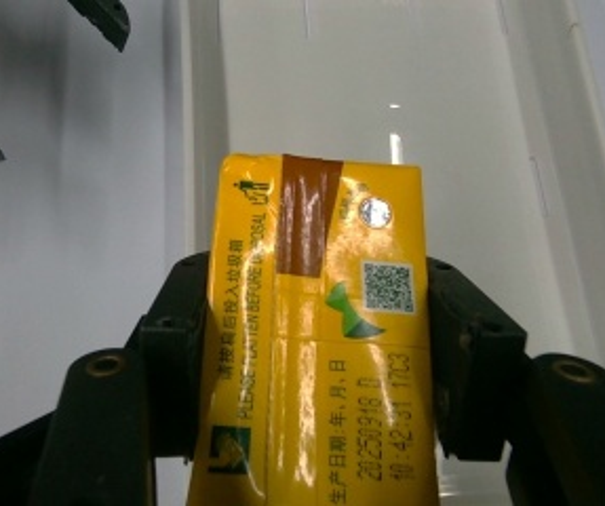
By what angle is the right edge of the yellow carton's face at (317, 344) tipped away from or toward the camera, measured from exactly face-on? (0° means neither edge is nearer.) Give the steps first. Normal (right, down, forward): [0.08, -0.32, -0.94]
Result: 7 deg away
